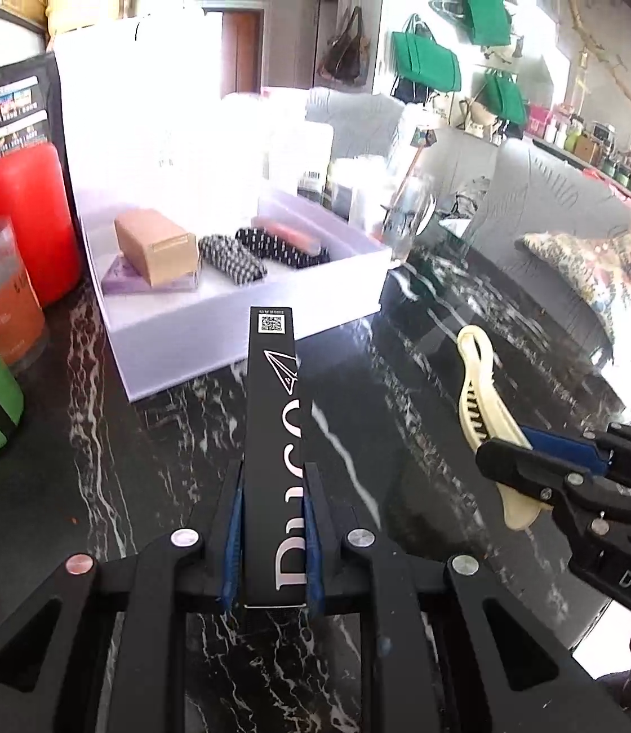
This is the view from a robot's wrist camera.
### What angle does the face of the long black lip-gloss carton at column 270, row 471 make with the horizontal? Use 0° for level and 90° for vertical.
6 degrees

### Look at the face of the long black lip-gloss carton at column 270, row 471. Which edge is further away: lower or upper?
the upper edge

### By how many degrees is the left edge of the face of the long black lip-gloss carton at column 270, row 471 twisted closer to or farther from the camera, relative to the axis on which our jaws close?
0 degrees

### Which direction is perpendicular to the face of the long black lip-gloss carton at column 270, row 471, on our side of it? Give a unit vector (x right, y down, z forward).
x=0.13, y=-0.61, z=-0.79

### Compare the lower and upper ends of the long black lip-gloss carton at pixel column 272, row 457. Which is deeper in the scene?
the upper end

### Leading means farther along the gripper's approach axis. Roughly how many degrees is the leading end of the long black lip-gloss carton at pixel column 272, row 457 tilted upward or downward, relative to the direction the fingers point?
40 degrees upward

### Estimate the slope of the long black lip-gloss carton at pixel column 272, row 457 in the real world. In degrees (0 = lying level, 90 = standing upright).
6 degrees

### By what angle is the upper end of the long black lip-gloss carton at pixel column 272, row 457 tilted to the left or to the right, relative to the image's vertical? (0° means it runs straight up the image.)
1 degree to the left

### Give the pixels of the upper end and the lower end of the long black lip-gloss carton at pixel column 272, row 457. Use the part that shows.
column 271, row 306 and column 274, row 607

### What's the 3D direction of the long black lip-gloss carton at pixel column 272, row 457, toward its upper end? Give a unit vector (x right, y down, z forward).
x=-0.08, y=-0.80, z=0.60

